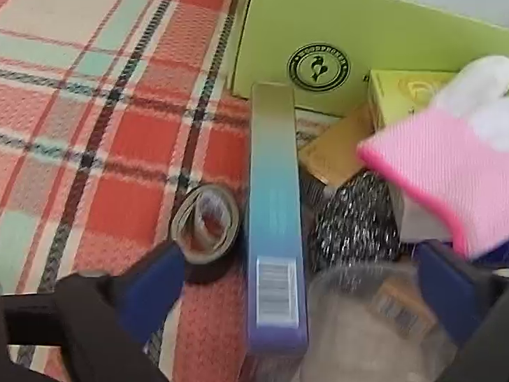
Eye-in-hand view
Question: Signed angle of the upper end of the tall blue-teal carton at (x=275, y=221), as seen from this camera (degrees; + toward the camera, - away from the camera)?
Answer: -41

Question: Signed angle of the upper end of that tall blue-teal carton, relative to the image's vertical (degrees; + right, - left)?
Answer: -2

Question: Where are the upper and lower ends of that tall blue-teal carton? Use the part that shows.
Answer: (x=270, y=83) and (x=280, y=358)

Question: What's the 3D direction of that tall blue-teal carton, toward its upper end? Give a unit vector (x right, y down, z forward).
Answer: x=0.00, y=-0.75, z=0.66

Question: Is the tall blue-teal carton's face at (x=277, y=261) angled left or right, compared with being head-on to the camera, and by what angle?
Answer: 11 degrees right.

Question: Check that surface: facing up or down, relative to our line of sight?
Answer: Up.

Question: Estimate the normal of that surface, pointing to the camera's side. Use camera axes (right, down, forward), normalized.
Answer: x=0.13, y=-0.64, z=-0.76

